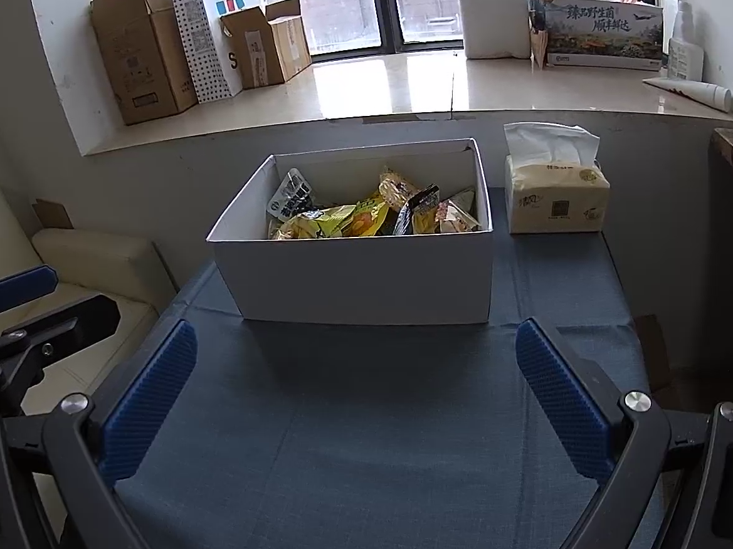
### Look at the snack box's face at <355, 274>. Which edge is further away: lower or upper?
lower

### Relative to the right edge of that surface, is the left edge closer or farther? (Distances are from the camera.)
farther

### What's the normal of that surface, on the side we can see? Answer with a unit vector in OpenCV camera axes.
[-0.14, 0.67, -0.72]

